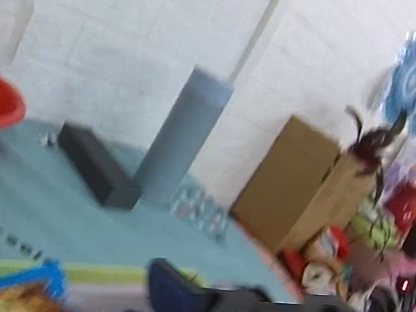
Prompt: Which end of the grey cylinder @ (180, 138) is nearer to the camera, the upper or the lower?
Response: upper

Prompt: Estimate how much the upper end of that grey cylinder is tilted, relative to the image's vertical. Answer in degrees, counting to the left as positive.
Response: -30

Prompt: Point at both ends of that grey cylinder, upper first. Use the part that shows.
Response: (215, 77) and (144, 198)

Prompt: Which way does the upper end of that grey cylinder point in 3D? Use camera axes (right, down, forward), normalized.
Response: [0.52, -0.82, -0.23]

